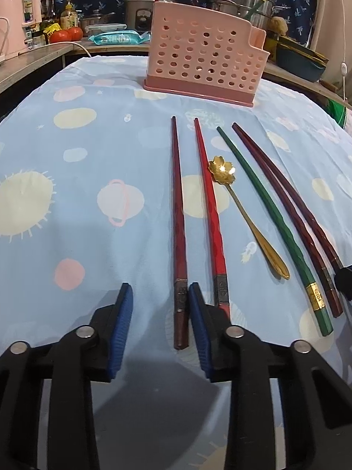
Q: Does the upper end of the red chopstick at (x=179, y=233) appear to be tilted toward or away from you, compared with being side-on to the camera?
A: Away from me.
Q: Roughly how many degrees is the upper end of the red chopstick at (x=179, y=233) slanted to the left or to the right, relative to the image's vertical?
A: To the left by 2 deg.
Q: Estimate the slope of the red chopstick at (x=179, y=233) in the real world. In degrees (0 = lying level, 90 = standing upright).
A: 1 deg.
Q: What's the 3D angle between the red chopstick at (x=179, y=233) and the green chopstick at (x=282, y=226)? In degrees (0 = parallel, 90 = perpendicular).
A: 12 deg.
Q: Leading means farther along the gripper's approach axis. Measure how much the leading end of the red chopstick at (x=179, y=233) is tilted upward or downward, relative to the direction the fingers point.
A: Upward by 39 deg.
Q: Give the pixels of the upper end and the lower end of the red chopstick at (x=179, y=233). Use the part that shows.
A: (x=173, y=116) and (x=180, y=349)
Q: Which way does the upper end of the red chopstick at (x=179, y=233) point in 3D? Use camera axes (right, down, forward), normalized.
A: x=-0.02, y=-0.83, z=0.56
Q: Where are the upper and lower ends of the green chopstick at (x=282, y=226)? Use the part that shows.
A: (x=217, y=127) and (x=328, y=334)
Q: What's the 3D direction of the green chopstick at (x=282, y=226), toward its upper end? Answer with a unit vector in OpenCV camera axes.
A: x=-0.23, y=-0.82, z=0.53
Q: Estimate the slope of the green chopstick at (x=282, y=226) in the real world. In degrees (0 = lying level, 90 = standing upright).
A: 1 deg.
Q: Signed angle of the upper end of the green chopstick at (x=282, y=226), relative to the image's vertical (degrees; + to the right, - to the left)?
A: -28
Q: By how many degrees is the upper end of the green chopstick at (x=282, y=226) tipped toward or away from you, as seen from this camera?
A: Away from me by 31 deg.
